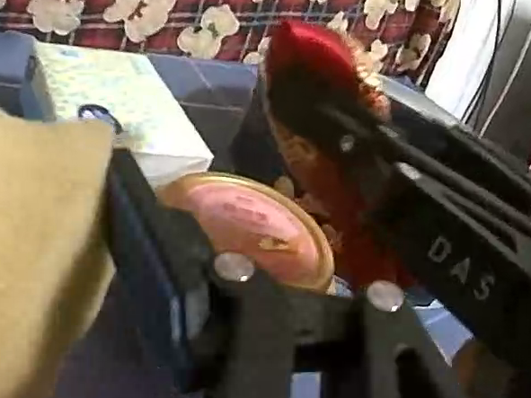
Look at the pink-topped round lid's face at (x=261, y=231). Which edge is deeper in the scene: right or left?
the right edge

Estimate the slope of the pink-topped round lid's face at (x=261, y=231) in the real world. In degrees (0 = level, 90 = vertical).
0 deg

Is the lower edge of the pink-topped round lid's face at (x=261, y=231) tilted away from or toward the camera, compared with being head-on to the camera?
toward the camera

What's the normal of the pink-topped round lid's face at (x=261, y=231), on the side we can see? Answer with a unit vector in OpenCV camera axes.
x=0.43, y=-0.76, z=-0.48

